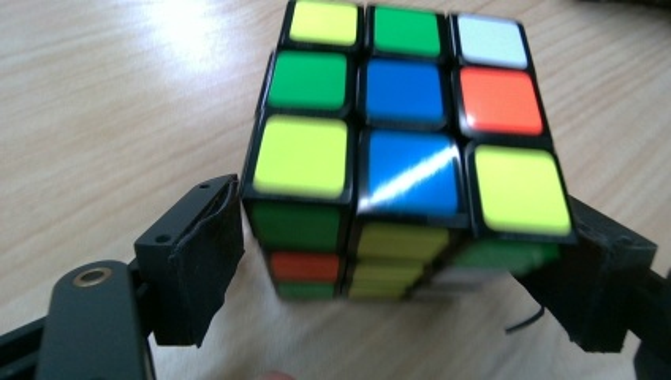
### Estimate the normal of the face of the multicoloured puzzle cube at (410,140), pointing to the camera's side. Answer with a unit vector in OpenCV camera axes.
[0.09, -0.44, -0.89]

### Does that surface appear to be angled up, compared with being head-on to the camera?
yes

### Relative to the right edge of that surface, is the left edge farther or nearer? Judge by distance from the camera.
nearer

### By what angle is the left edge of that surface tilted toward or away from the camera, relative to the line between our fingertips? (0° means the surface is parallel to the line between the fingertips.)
toward by 5°

